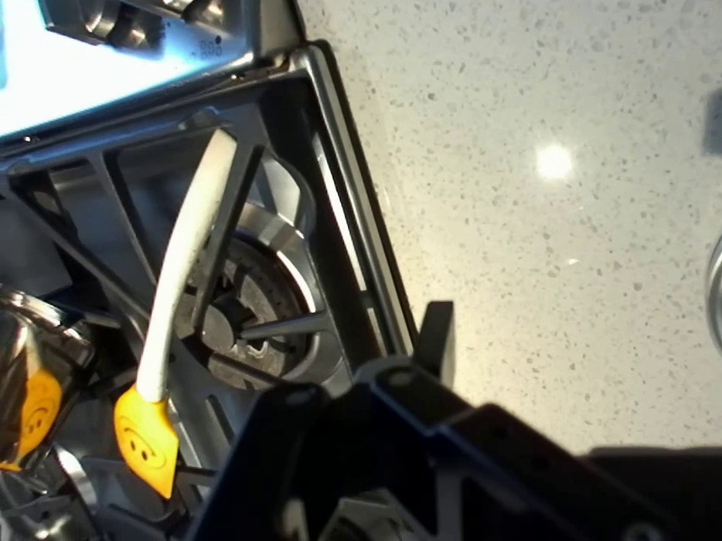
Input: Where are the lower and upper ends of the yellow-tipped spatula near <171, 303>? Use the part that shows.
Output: <121, 498> and <216, 128>
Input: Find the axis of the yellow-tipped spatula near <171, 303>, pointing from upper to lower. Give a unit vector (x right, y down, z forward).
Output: (-0.33, 0.76, 0.56)
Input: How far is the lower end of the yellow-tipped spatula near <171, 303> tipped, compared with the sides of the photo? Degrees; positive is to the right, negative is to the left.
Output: -14
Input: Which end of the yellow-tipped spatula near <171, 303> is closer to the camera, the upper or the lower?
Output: The upper end
